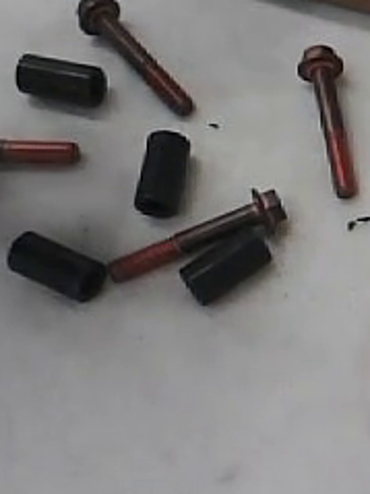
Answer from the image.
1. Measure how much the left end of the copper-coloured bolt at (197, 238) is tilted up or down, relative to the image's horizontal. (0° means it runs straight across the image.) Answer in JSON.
{"direction": "down", "degrees": 23}
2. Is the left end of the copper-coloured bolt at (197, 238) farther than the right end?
Yes
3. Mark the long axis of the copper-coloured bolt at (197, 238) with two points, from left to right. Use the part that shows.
(109, 275) and (282, 203)
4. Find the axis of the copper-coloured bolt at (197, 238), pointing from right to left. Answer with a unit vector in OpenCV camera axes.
(-0.90, 0.40, 0.15)
